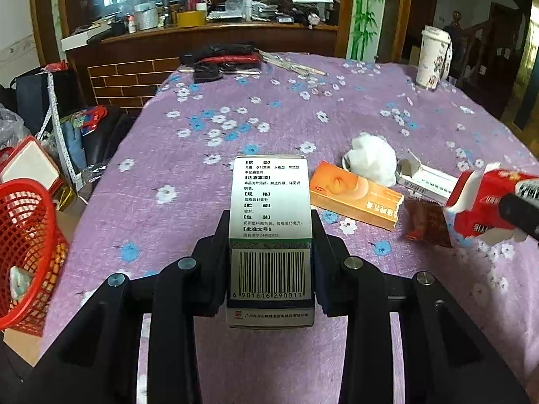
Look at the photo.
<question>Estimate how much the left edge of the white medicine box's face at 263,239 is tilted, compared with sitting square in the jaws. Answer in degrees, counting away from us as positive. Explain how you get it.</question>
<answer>Normal (right, down, forward): [0.02, -0.32, -0.95]
Line between the fingertips: [1.00, 0.00, 0.01]
Result: 0</answer>
